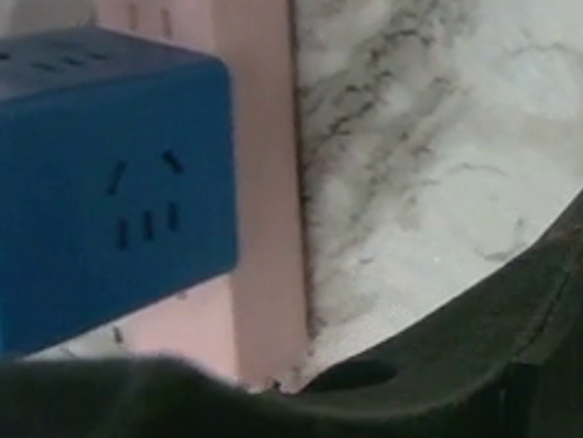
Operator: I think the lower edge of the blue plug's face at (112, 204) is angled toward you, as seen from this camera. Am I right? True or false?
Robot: false
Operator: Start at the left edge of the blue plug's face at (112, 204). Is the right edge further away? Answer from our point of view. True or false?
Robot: true
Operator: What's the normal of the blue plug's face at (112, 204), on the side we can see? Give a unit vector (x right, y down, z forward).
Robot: x=0.67, y=0.23, z=-0.70
